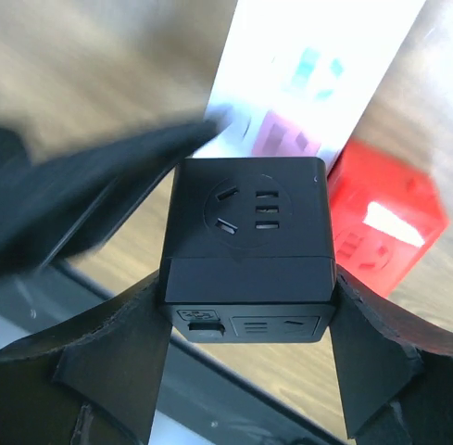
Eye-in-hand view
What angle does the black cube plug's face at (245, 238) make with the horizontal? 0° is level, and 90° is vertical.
57°
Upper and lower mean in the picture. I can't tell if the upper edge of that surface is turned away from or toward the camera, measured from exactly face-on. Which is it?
away
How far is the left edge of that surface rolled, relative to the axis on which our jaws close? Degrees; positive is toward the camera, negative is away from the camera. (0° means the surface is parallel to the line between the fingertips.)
0
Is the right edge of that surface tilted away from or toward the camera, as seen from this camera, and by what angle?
4° toward
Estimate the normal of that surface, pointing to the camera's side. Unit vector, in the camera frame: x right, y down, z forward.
x=-0.11, y=-0.41, z=-0.91
